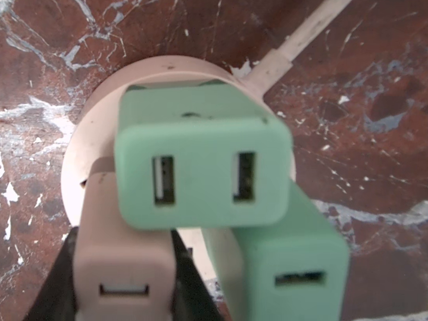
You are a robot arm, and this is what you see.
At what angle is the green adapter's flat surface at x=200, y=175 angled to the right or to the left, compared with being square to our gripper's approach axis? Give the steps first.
Normal (right, down, forward): [0.24, 0.45, -0.86]
Fingers: [-0.28, -0.65, 0.71]
Result: To the left by 5 deg
